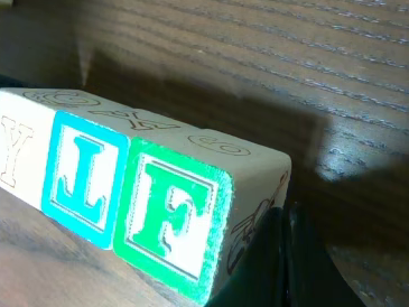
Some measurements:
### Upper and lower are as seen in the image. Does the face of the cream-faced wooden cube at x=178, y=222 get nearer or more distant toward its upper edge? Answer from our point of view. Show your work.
Normal (right, down, forward): x=-0.56, y=0.07, z=-0.83
Result: nearer

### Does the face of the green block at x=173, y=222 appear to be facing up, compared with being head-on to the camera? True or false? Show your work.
Normal (right, down, forward): x=-0.56, y=0.07, z=-0.82
Result: false

